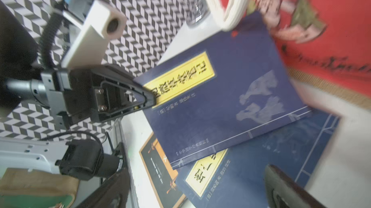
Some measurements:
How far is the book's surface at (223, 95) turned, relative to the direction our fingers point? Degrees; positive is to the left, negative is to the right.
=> 11
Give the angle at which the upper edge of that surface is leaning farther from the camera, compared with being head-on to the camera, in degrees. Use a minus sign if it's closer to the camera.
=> -2
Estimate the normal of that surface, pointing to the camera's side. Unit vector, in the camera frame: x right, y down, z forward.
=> (-0.17, 0.10, -0.98)
